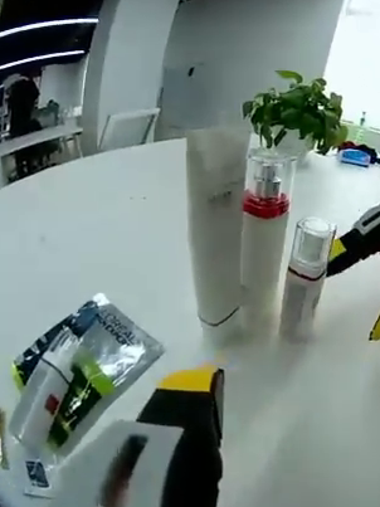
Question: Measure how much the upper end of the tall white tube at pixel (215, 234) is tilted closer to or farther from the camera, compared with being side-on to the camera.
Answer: 33 deg closer

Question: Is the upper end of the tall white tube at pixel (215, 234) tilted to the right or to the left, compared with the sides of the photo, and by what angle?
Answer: 1 deg left

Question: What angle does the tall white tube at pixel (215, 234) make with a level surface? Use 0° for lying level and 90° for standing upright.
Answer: 88 deg

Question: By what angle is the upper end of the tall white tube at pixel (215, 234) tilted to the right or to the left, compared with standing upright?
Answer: 2 deg left

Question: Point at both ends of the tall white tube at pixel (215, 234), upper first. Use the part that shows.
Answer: (220, 126) and (223, 342)

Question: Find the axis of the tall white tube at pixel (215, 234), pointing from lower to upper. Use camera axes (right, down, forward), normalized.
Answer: x=-0.08, y=-0.85, z=-0.52

